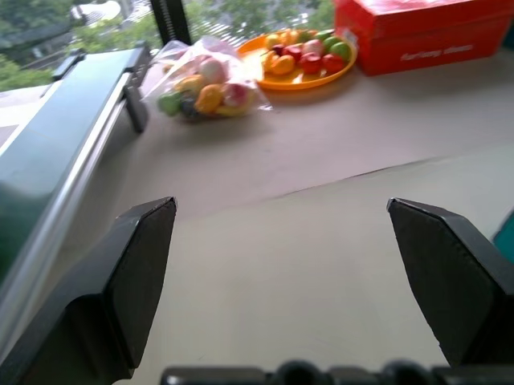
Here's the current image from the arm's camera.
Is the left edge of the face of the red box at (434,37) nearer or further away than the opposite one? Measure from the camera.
Nearer
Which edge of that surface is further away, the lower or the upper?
Lower
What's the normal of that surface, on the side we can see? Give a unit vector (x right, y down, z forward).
(0.11, 0.71, -0.70)
